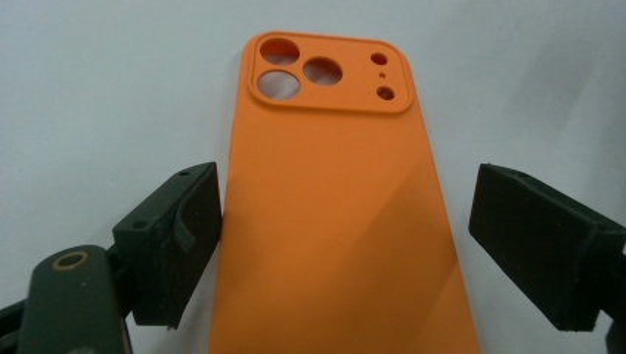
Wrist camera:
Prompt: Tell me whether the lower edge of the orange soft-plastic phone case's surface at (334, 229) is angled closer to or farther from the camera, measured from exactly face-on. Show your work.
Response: Normal (right, down, forward): [0.11, -0.46, -0.88]
Result: closer

